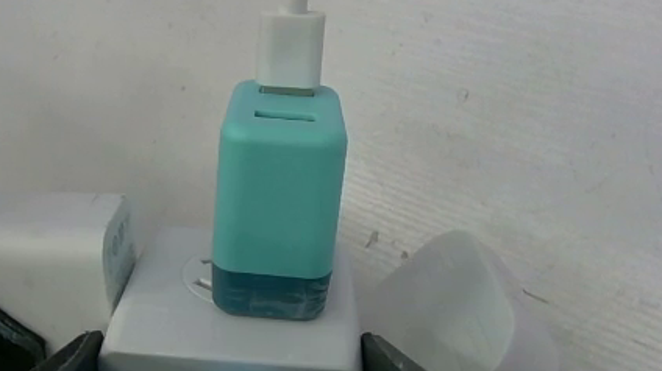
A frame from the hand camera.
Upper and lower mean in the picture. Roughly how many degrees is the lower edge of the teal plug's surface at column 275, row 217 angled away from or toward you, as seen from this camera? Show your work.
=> Normal (right, down, forward): [0.05, 0.35, -0.93]
Result: Away by 24 degrees
